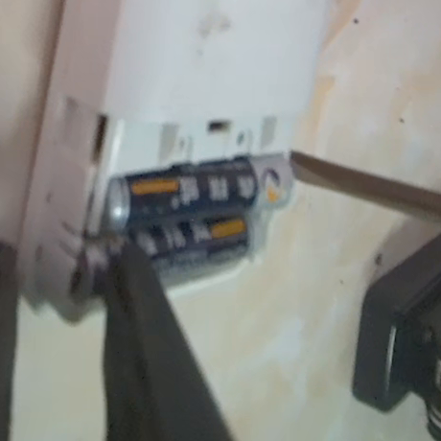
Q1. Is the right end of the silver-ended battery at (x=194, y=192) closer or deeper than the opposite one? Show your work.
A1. Ends: right (x=293, y=176); left (x=99, y=207)
Axis, left to right (right, down, forward): x=0.67, y=-0.15, z=0.73
Result: Deeper.

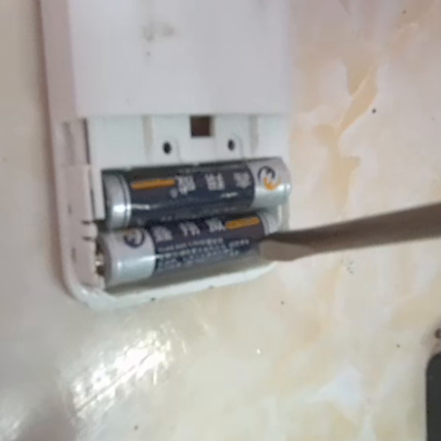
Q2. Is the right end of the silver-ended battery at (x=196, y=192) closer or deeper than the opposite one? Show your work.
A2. Ends: right (x=291, y=182); left (x=101, y=201)
Axis, left to right (right, down, forward): x=0.82, y=-0.10, z=0.56
Result: Deeper.

